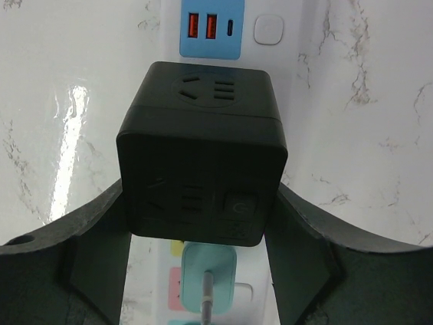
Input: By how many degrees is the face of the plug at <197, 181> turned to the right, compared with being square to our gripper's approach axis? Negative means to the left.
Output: -5
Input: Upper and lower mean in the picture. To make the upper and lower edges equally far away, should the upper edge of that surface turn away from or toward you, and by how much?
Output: turn it away from me by 39°
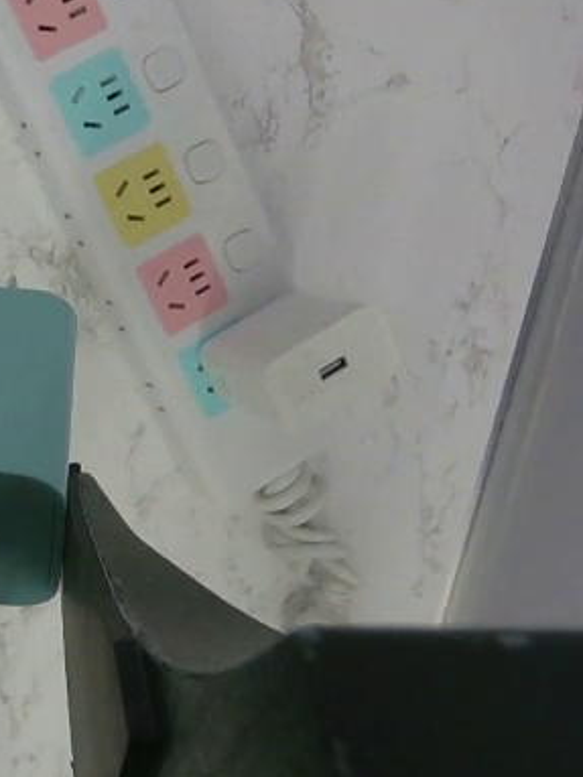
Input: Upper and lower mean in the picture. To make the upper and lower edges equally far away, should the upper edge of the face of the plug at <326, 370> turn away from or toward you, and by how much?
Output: turn it away from me by 11°
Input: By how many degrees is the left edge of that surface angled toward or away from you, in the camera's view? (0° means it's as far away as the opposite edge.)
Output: toward me by 35°
